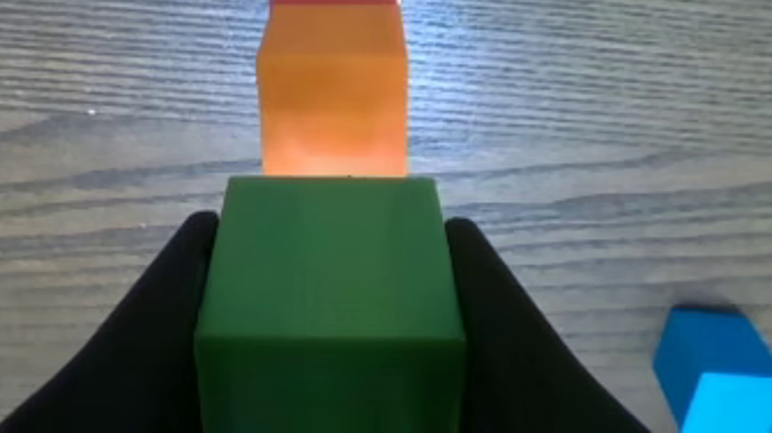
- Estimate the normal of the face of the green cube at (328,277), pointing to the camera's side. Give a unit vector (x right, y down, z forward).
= [0.06, -0.71, -0.70]
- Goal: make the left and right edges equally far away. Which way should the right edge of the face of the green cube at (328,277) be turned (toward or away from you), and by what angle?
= Turn it 1° toward me
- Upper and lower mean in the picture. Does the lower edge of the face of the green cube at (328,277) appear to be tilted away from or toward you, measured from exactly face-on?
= Toward me
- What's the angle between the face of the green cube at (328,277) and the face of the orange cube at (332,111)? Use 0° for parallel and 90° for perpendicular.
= 73°
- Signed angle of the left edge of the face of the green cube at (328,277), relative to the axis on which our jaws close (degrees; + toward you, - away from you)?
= 0
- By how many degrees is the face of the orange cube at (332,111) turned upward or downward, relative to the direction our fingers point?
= 15° upward
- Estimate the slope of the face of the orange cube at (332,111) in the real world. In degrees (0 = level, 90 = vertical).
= 8°
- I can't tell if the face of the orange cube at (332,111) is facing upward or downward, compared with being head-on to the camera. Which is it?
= Downward
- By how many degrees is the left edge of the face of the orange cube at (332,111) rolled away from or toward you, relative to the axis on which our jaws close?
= 4° away from me
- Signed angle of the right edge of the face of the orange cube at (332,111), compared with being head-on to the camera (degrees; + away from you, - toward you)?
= -5
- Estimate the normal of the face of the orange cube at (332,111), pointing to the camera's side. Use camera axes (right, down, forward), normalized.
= [-0.01, 0.46, -0.89]
